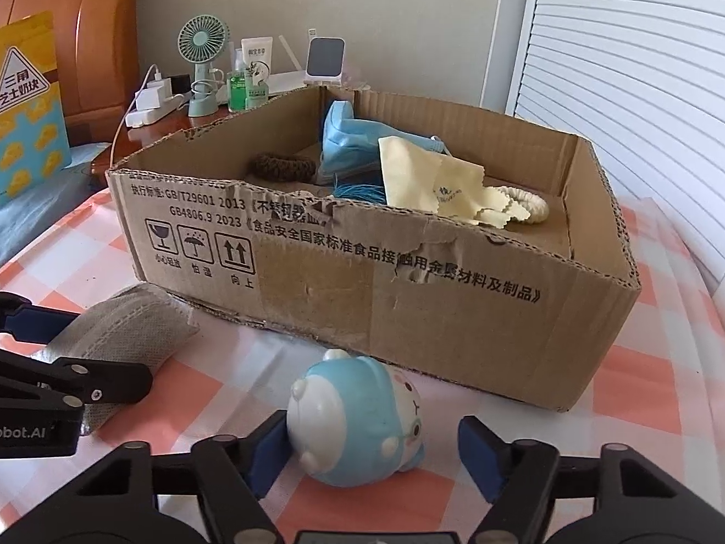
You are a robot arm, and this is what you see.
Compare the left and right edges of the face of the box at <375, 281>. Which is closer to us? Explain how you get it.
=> Normal (right, down, forward): [-0.36, 0.54, -0.76]
Result: the right edge
